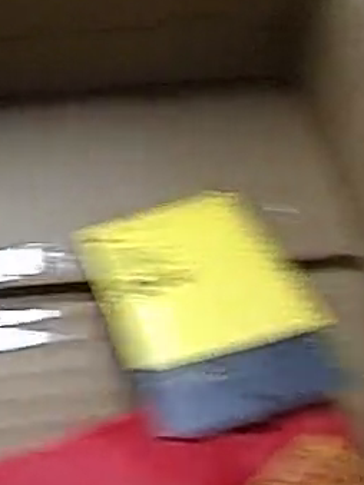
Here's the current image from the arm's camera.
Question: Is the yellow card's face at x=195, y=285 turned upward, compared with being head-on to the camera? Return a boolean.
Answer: True

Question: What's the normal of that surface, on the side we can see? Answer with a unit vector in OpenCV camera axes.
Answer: (-0.08, -0.83, -0.56)

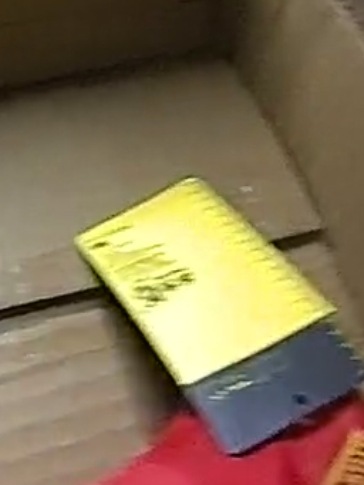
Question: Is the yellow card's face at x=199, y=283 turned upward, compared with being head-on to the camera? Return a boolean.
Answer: True

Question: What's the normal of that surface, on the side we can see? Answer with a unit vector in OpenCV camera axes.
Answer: (-0.04, -0.78, -0.62)

